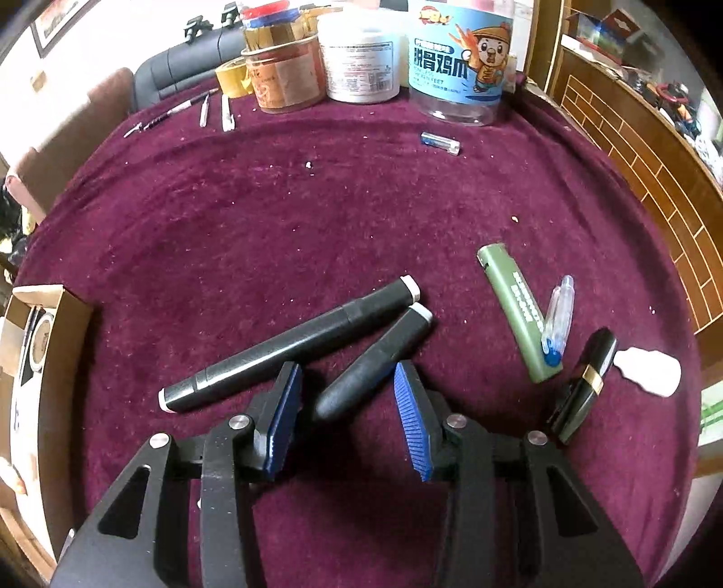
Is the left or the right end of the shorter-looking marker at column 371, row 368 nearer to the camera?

Left

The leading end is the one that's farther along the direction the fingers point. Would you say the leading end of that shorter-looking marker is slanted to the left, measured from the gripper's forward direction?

No

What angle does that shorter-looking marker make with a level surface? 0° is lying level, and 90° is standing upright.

1°

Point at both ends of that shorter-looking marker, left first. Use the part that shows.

column 311, row 423 and column 428, row 309

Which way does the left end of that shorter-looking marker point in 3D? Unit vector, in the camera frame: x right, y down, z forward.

[-0.71, 0.64, -0.28]

